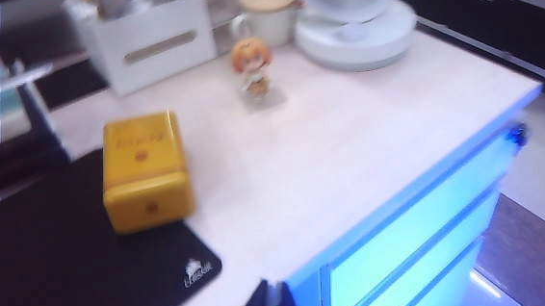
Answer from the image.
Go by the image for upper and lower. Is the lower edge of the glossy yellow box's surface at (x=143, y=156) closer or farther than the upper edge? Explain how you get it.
Normal (right, down, forward): [-0.06, -0.74, -0.67]
Result: closer

